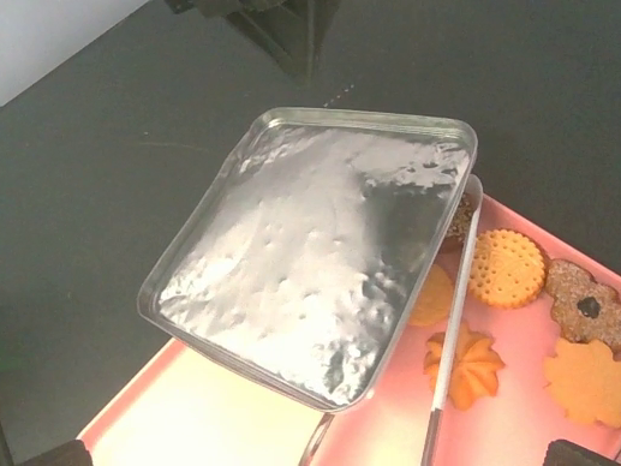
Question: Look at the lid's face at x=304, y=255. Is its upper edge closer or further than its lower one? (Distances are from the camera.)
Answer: Further.

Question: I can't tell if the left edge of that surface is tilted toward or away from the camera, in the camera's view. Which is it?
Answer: Away.

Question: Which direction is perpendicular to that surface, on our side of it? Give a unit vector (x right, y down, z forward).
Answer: [-0.42, -0.50, -0.75]

